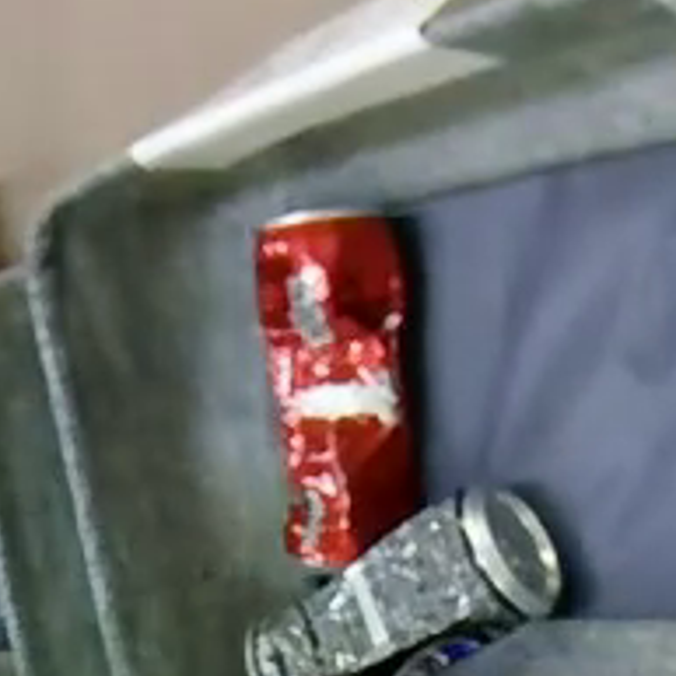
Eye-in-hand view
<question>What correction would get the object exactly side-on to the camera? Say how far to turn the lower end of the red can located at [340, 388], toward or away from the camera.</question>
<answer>turn it 4 degrees toward the camera</answer>
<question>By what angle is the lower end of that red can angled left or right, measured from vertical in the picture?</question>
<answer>5 degrees right</answer>
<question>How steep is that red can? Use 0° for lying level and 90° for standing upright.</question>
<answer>0 degrees</answer>
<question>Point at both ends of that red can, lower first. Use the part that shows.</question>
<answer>[354, 565] and [323, 211]</answer>
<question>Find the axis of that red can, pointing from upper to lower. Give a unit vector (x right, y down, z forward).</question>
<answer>(0.08, 1.00, 0.03)</answer>
